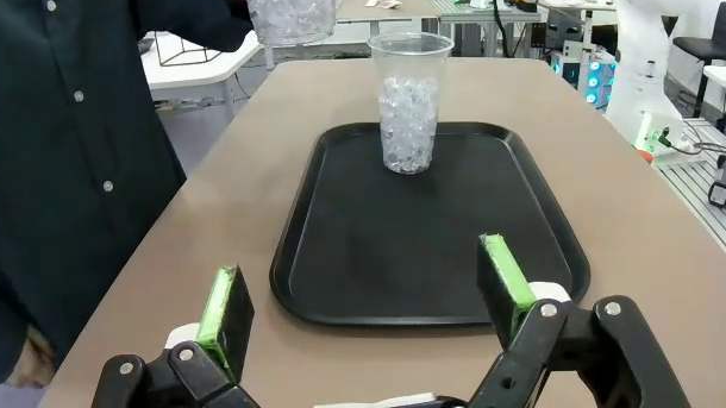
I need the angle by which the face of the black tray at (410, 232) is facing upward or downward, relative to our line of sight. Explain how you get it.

Normal (right, down, forward): (-0.04, -0.82, -0.58)
Result: Up by 51 degrees

